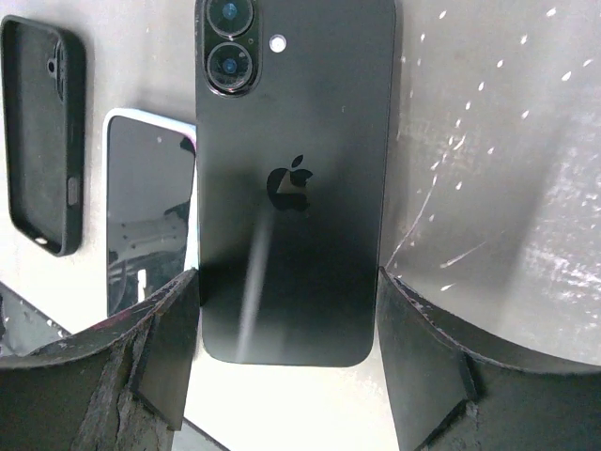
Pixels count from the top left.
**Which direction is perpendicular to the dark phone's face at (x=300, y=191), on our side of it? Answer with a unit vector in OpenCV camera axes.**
x=-0.04, y=0.21, z=-0.98

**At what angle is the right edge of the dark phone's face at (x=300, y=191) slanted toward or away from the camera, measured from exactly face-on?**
2 deg toward

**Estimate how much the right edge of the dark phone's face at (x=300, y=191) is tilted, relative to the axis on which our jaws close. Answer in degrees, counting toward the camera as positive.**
3

